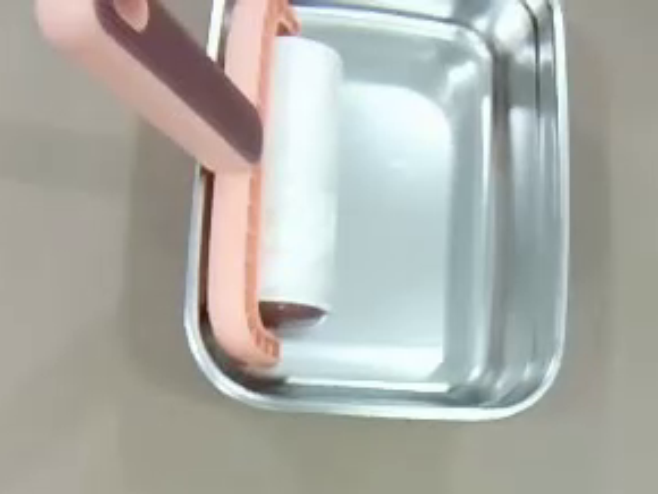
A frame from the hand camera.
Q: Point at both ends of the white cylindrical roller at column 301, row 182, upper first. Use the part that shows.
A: column 308, row 37 and column 295, row 327
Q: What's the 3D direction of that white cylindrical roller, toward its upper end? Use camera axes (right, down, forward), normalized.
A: (0.03, -0.97, 0.26)
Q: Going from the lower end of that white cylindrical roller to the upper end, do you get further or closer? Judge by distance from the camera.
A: Further
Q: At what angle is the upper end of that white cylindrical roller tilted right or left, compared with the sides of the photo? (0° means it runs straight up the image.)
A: 3 degrees right
